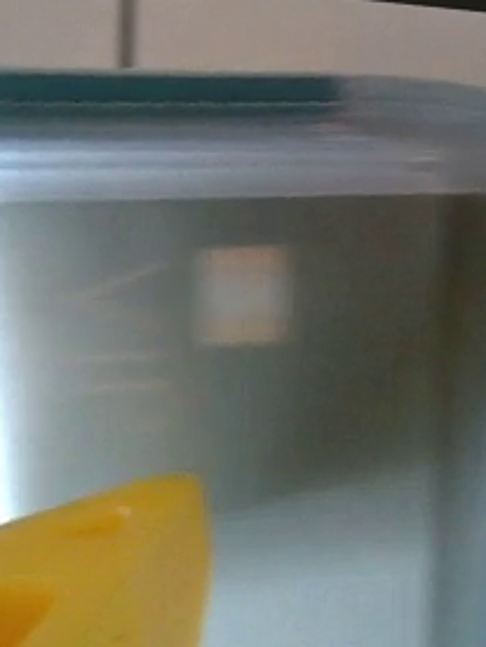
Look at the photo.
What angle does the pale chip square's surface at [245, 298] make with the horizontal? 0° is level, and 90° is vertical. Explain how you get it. Normal (right, down, forward): (0.06, 0.40, -0.91)
Up: (-0.73, 0.22, -0.65)
Result: 51 deg.
